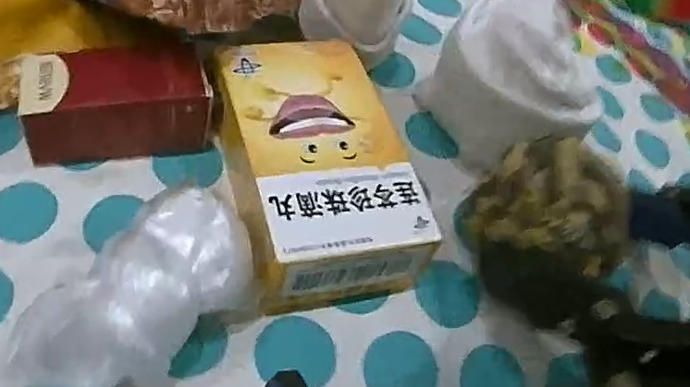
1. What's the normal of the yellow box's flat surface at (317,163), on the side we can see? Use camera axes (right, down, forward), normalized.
x=0.26, y=-0.57, z=-0.78
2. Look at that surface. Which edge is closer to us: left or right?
the left edge
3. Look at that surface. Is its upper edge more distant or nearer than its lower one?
more distant
